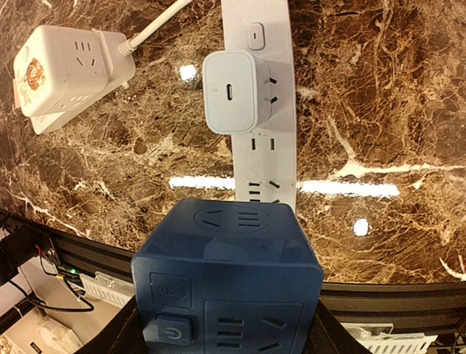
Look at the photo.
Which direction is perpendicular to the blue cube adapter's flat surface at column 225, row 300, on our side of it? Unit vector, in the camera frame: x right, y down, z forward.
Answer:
[-0.04, 0.17, -0.98]
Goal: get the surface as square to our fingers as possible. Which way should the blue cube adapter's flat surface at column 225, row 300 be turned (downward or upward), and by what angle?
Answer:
turn it 15 degrees downward
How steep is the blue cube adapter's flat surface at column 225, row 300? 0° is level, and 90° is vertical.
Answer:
18 degrees
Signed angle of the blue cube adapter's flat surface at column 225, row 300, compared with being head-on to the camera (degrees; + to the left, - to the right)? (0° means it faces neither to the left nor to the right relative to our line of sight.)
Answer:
5
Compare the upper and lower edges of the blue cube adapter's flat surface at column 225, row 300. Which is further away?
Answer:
the lower edge
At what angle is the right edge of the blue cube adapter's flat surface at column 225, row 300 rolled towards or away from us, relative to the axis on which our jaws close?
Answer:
4 degrees towards us
